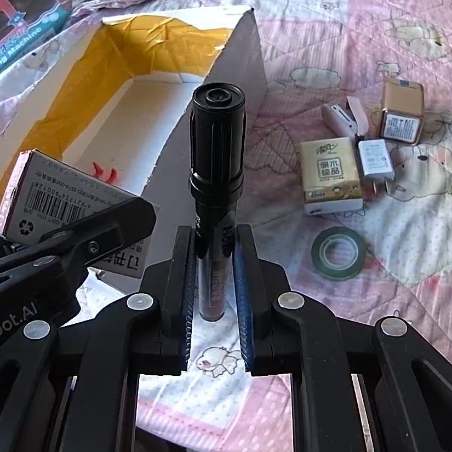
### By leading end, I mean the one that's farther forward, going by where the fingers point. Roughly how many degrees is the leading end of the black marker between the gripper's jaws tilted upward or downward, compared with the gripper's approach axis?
67 deg down.

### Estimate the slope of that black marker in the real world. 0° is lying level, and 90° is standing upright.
71 deg.

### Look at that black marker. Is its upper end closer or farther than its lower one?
Closer.

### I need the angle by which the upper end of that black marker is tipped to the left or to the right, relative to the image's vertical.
2 deg right.

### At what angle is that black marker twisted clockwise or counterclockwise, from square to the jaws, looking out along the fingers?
0 deg.

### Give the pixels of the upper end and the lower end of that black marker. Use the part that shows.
(219,82) and (211,321)

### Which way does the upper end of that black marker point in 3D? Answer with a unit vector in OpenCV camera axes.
x=0.04, y=-0.63, z=-0.78

